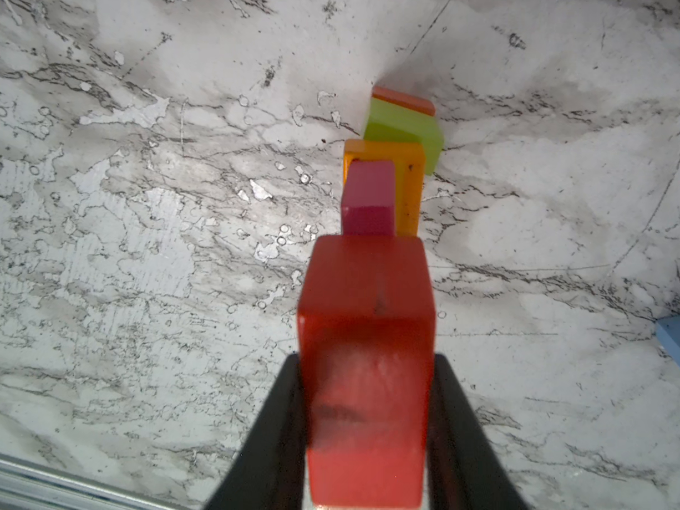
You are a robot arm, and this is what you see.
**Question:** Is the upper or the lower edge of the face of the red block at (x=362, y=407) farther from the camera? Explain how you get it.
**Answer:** Normal (right, down, forward): [-0.11, 0.49, -0.86]
Result: The lower edge.

